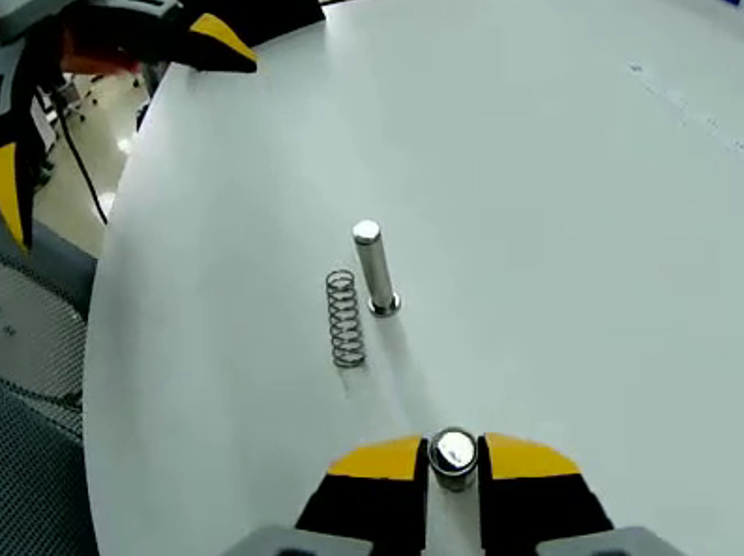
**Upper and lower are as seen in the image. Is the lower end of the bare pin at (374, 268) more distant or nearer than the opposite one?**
More distant.

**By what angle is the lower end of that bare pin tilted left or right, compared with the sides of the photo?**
15° right.

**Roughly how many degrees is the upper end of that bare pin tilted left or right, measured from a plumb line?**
0°.

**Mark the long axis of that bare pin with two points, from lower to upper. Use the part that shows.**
(387, 316) and (362, 220)

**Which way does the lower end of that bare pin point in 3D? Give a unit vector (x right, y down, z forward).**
[0.16, 0.58, 0.80]

